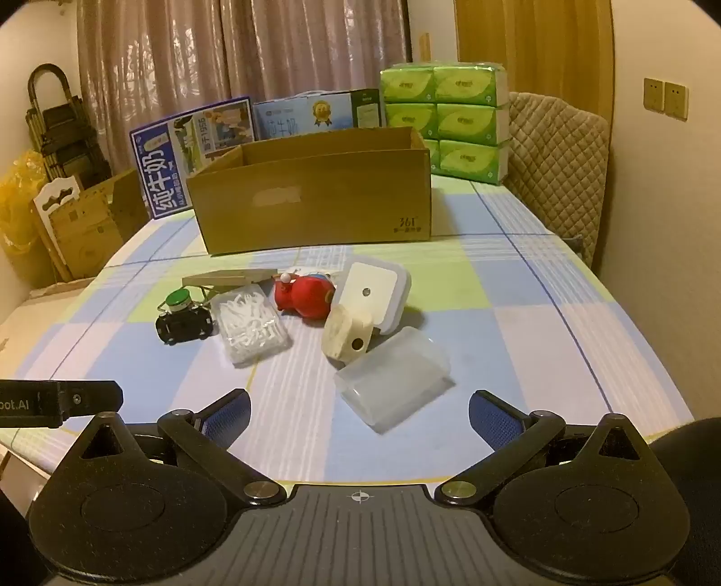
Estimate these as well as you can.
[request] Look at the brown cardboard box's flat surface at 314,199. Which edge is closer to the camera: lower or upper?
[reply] The upper edge
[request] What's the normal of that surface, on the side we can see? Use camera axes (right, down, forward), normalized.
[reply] [-0.06, 0.61, -0.79]
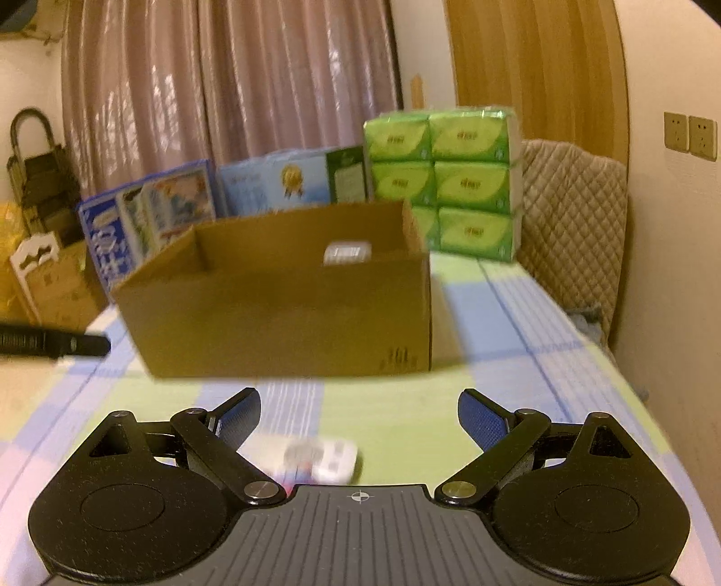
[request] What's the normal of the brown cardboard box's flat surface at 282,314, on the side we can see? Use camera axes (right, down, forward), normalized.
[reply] [-0.04, 0.49, -0.87]
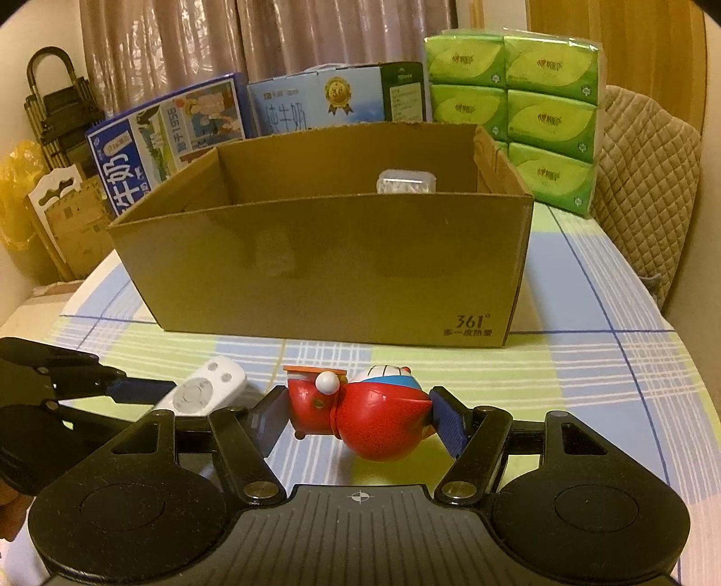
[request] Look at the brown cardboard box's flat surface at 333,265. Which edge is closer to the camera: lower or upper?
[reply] The upper edge
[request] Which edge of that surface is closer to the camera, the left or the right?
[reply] The right edge
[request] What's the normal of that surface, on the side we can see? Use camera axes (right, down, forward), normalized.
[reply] [-0.16, 0.66, -0.73]
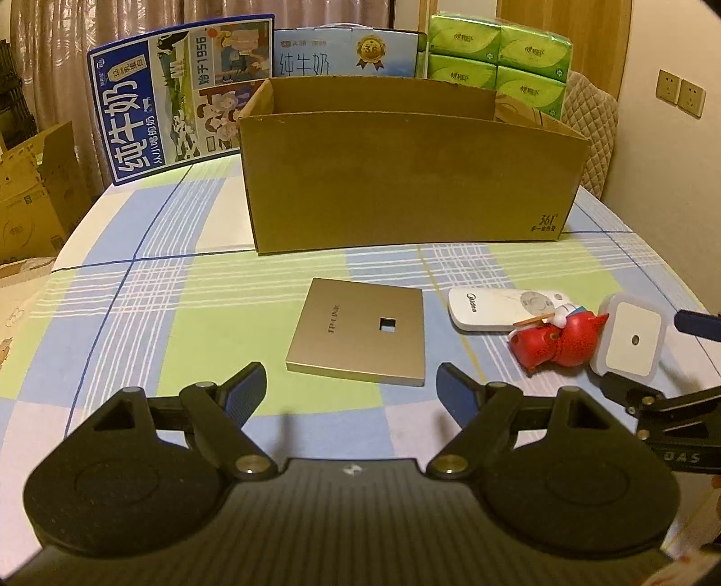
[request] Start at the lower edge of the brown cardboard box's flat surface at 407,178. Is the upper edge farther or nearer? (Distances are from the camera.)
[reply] Nearer
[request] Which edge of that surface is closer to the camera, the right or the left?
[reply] The left edge
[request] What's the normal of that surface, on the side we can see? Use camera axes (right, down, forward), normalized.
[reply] [0.15, 0.72, -0.68]
